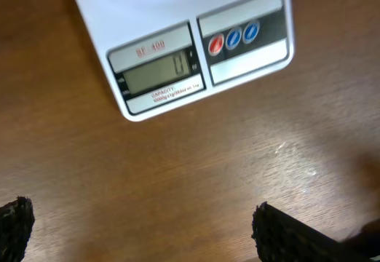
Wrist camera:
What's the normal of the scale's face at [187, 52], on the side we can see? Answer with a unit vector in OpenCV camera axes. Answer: (0.25, 0.35, -0.90)
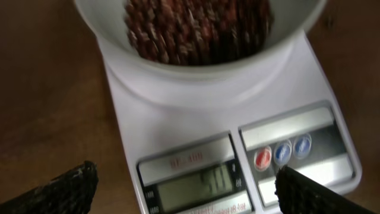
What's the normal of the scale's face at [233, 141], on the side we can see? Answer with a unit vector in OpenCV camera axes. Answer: (-0.01, -0.11, -0.99)
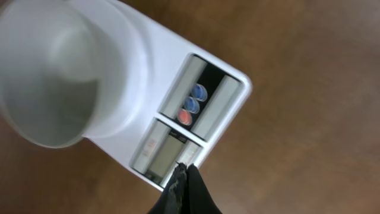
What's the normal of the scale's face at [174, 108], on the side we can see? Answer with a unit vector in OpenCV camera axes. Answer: (-0.23, 0.19, -0.96)
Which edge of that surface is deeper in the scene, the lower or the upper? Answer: lower
